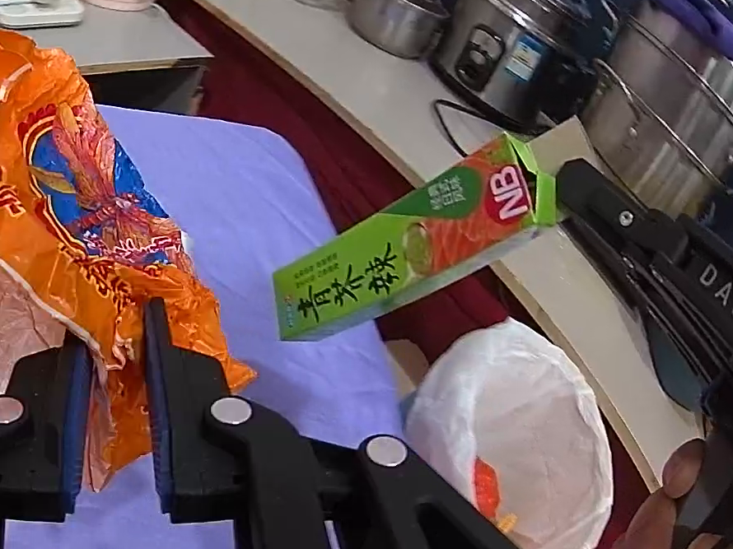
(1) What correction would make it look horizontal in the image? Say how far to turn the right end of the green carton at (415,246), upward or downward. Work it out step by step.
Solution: Ends: right (549,162); left (273,319)
Result: Turn it 30 degrees downward.
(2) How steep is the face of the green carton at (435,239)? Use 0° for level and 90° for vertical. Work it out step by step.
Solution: Normal (right, down, forward): x=-0.67, y=-0.04, z=-0.74
Up: x=0.52, y=-0.61, z=-0.60
Result: 83 degrees.
